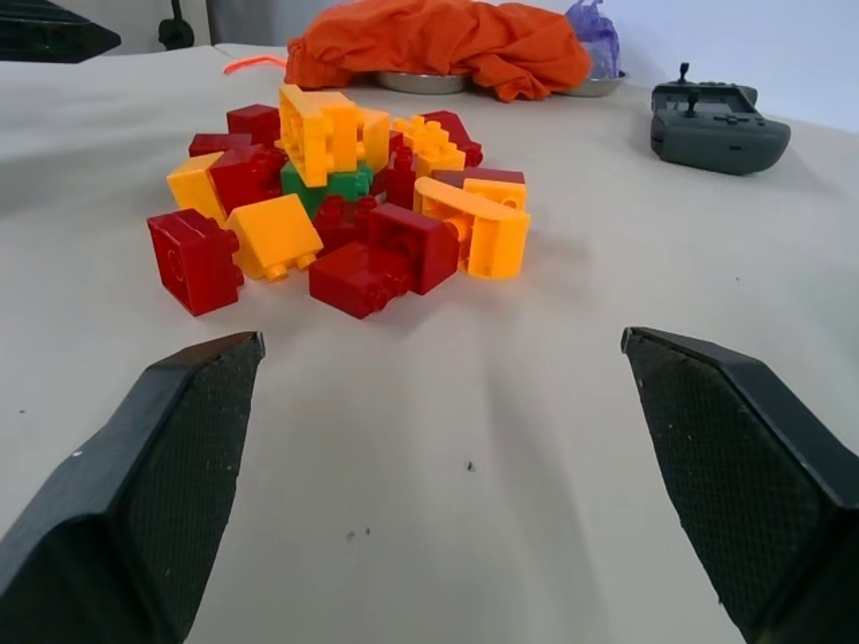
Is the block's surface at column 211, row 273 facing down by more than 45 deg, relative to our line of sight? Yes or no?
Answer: no
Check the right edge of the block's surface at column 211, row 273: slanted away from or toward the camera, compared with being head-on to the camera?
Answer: away
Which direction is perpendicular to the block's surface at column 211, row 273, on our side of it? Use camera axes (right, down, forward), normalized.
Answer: (0.70, 0.50, -0.51)
